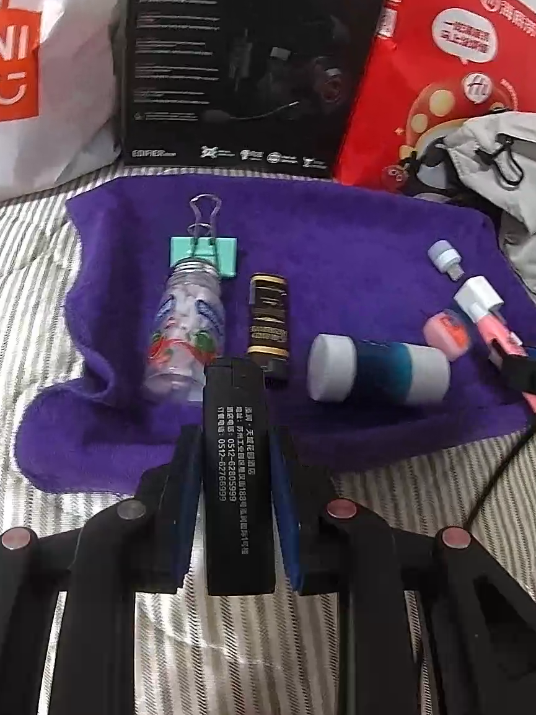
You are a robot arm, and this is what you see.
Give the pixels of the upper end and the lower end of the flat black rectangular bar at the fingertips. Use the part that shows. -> (x=236, y=356) and (x=239, y=596)
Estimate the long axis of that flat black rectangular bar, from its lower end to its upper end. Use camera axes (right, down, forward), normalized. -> (-0.05, -0.89, 0.46)
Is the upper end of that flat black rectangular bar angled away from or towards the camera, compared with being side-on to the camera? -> away
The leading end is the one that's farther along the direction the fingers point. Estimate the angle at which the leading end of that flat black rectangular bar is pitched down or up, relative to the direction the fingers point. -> 44 degrees up
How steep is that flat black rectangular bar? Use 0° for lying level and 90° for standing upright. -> 4 degrees
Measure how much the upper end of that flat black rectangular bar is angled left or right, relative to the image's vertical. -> 1 degree left
